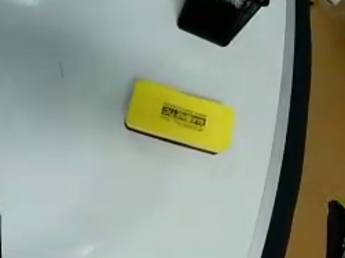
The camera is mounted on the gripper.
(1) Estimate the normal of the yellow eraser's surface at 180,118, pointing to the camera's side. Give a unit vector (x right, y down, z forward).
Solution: (0.24, -0.20, -0.95)
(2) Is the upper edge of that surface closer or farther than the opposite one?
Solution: Farther.
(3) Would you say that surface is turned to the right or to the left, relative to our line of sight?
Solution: Right.
